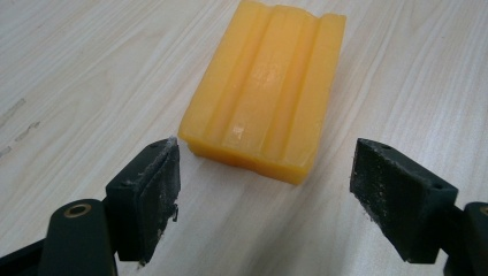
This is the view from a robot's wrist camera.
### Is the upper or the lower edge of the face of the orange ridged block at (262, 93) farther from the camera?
Upper.

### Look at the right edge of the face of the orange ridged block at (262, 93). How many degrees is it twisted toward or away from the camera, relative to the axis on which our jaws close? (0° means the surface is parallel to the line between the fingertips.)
3° toward.

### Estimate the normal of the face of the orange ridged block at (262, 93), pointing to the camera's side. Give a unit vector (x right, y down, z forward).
[-0.06, -0.40, -0.91]

